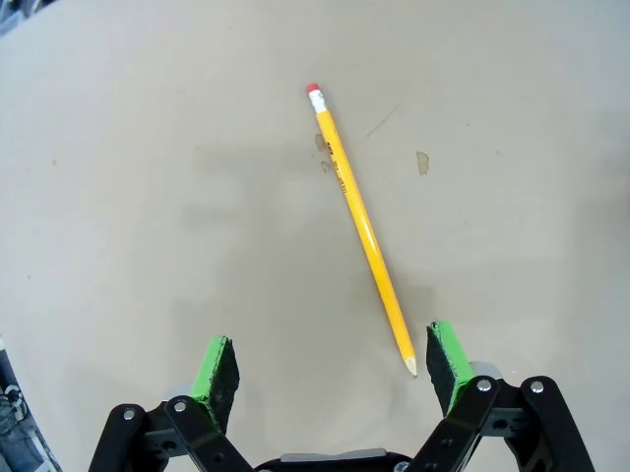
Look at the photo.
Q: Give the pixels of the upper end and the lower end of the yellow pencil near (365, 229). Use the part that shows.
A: (309, 84) and (415, 376)
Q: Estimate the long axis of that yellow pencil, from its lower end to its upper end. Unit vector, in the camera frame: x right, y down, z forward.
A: x=-0.35, y=-0.93, z=-0.07
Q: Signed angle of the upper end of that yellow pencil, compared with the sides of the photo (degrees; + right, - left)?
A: -20
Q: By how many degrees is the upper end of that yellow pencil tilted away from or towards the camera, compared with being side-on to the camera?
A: Towards by 7°.
